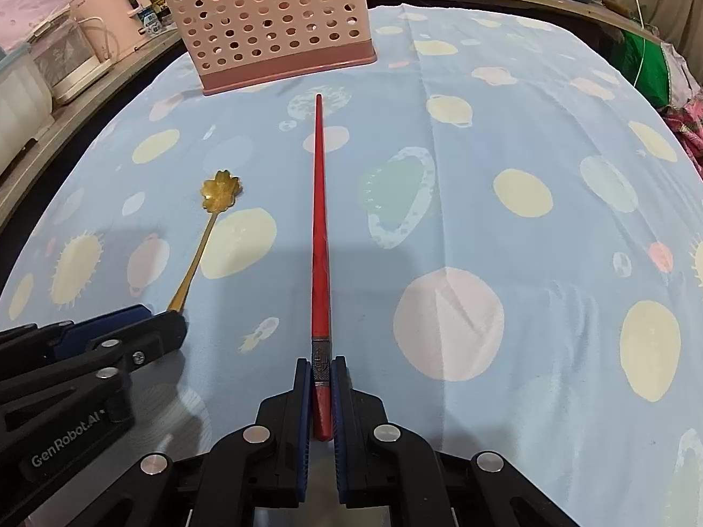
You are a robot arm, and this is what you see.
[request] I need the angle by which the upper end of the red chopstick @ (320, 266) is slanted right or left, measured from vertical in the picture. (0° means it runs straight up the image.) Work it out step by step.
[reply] Ends: upper (318, 94); lower (322, 440)
Result: 1 deg left.
